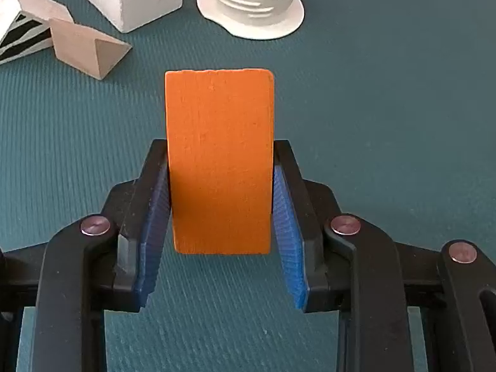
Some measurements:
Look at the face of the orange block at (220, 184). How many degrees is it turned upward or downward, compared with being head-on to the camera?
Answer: 28 deg down.
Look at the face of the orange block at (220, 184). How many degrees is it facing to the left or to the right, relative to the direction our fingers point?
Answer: 1 deg left.
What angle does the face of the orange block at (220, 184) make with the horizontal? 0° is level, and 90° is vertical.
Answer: 55 deg.
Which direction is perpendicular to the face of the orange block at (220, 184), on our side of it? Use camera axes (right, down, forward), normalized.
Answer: [0.05, 0.47, -0.88]
